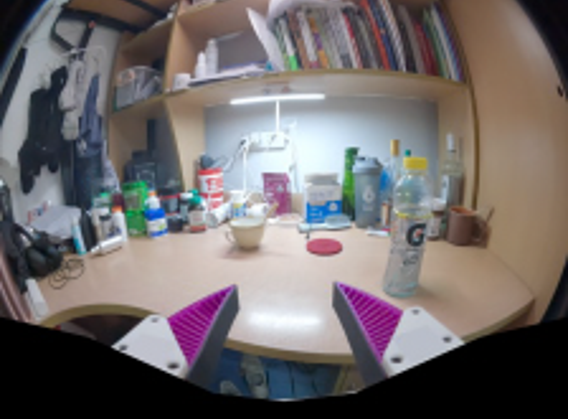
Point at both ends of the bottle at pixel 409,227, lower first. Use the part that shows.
395,296 and 413,158
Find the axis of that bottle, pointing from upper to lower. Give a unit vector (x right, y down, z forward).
(-0.01, 0.98, 0.18)
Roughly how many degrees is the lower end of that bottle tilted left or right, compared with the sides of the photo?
left by 7 degrees
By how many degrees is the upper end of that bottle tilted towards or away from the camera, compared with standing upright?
away by 4 degrees
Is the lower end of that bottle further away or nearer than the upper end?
further away
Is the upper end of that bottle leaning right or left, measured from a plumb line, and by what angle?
left by 1 degree
